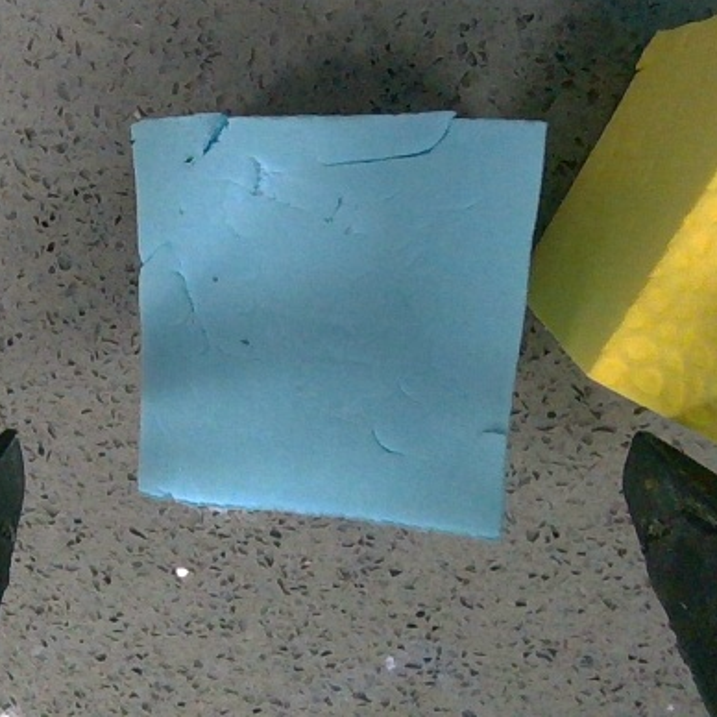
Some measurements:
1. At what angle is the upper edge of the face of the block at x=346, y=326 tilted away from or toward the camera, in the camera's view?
Toward by 12 degrees.
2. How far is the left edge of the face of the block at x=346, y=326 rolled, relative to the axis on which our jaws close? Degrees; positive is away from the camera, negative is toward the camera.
12
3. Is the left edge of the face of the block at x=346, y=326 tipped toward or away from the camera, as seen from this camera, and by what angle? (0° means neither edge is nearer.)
Away by 4 degrees.
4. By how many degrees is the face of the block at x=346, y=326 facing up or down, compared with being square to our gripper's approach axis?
Up by 21 degrees.
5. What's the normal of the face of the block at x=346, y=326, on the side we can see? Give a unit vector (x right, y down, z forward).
(-0.06, 0.25, -0.97)
